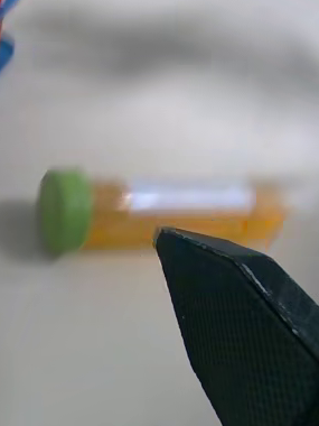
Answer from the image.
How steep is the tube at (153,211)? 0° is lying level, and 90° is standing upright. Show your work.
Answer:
Ends: right (292,207); left (38,215)
Axis, left to right (right, down, forward): [0.83, -0.03, 0.56]
Up: [0.37, -0.65, -0.66]
Result: 2 degrees
